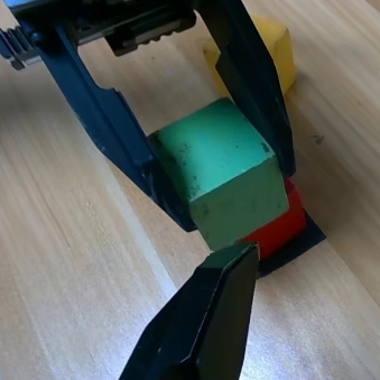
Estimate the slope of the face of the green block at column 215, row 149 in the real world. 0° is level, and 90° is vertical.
3 deg
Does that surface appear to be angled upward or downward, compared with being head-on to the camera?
upward
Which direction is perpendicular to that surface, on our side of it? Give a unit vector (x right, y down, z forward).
x=-0.27, y=-0.59, z=-0.76
